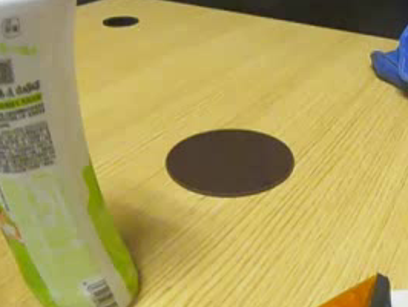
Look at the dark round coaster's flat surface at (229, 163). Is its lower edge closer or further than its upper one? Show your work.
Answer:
Normal (right, down, forward): [-0.09, -0.85, -0.52]
Result: Closer.
